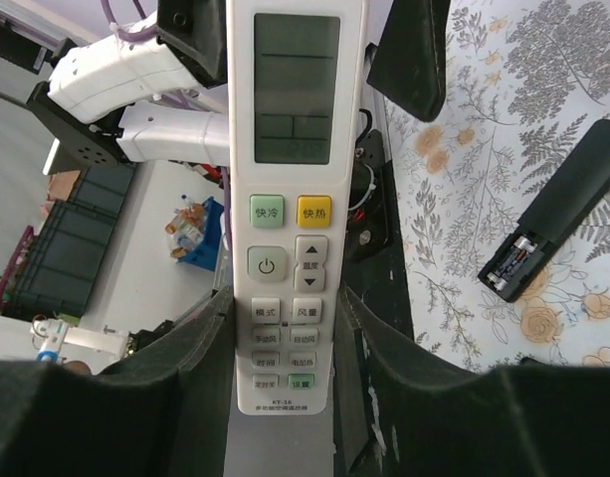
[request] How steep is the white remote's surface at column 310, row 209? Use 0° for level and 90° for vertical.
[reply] 78°
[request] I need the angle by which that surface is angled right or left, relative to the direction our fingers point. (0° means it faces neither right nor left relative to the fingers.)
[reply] 2° right
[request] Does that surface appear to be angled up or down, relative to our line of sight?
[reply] down
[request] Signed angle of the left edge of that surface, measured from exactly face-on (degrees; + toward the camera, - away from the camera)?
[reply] 4
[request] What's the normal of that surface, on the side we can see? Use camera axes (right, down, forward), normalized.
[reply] (0.06, 0.43, -0.90)
